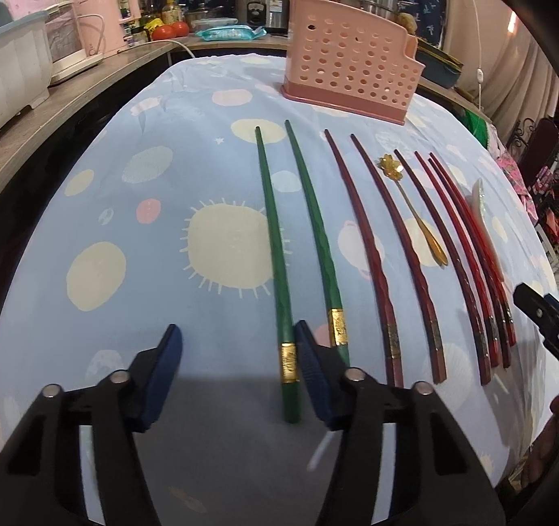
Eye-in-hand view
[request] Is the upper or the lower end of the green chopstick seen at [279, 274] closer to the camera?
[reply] The lower end.
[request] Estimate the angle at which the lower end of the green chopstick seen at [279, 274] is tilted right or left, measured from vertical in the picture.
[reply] Right by 7 deg.
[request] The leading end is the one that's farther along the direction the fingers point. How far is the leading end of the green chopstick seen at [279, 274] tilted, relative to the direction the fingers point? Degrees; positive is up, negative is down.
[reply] 45
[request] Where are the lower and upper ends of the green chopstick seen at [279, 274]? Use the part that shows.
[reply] [291, 423] and [256, 127]
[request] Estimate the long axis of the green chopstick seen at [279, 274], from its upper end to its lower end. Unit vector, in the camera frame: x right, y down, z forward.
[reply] x=0.11, y=0.87, z=-0.49
